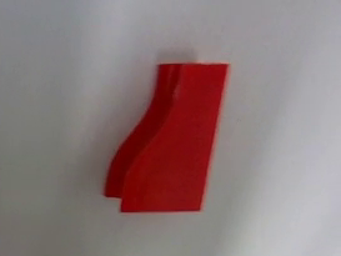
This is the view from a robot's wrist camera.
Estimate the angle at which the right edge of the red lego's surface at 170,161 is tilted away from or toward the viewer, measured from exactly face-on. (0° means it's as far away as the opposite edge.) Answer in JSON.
{"direction": "away", "degrees": 19}
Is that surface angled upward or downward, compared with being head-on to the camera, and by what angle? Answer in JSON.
{"direction": "down", "degrees": 11}
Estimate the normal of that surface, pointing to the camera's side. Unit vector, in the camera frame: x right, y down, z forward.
(0.31, 0.13, -0.94)
